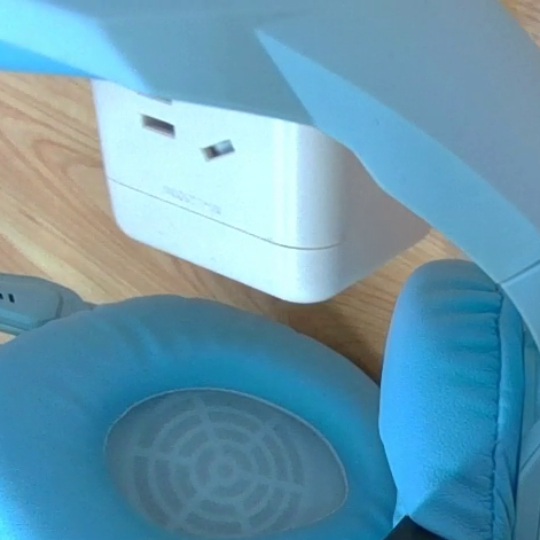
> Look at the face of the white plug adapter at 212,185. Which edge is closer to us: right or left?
The right edge.
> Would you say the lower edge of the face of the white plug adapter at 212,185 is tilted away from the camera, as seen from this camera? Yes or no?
Yes.
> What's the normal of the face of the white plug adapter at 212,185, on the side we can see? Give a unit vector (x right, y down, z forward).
x=-0.64, y=0.36, z=-0.67
